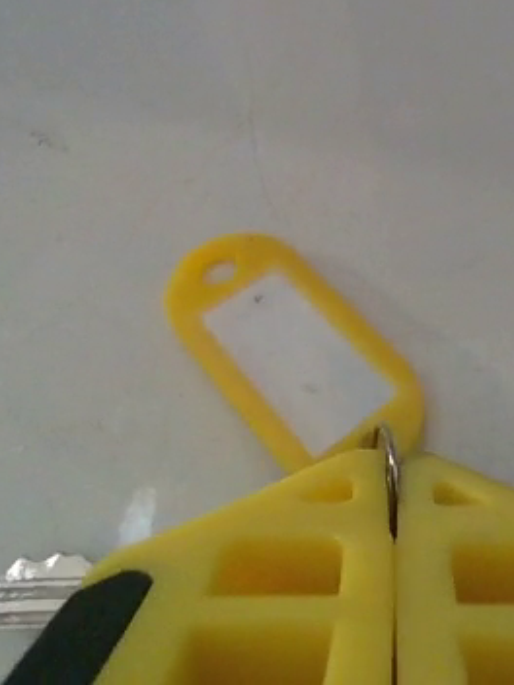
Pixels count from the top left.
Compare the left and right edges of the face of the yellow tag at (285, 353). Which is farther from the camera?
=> left
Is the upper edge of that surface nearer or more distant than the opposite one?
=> more distant
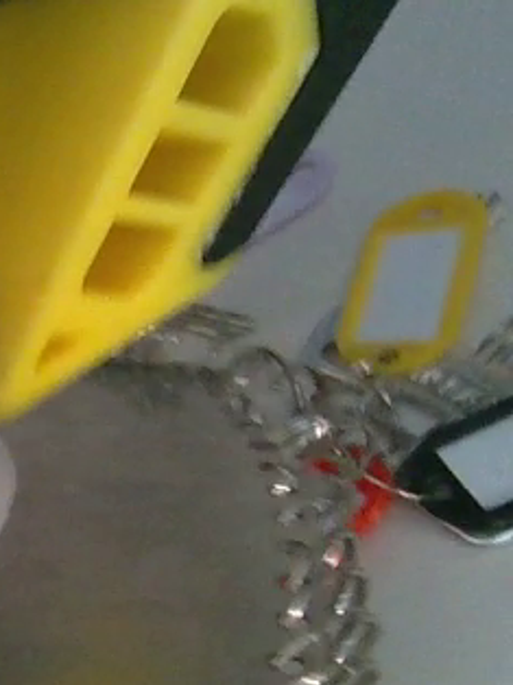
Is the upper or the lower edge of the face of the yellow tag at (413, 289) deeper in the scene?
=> upper
